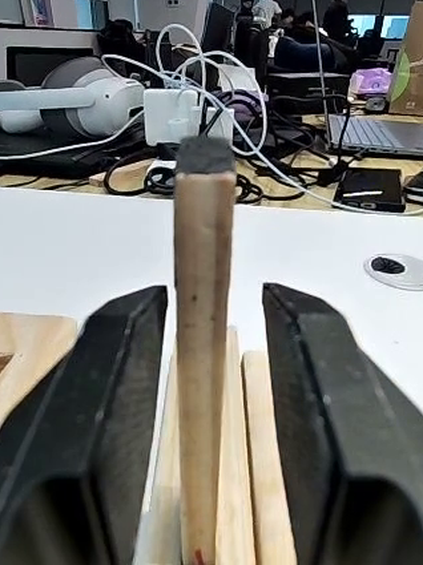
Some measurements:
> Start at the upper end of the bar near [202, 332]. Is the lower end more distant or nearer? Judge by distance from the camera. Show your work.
Ends: lower [195, 564]; upper [207, 136]
Axis, upper to lower (right, down, forward): [-0.03, 0.91, 0.42]
Result: More distant.
